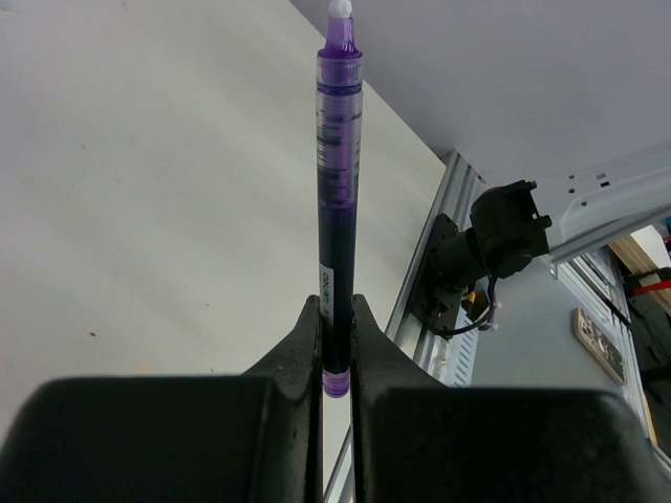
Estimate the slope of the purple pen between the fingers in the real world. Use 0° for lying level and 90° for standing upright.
49 deg
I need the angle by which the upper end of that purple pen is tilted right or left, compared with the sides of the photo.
right by 1 deg
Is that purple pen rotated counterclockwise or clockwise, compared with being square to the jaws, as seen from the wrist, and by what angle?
clockwise by 1 deg
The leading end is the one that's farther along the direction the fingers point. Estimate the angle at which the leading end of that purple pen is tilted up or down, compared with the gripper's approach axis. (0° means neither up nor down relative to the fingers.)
up by 75 deg
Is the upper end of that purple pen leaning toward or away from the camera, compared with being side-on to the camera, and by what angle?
toward by 36 deg
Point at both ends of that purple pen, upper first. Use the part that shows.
<340, 0> and <335, 396>
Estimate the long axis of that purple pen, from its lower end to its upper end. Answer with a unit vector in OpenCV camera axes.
[0.01, -0.82, -0.57]
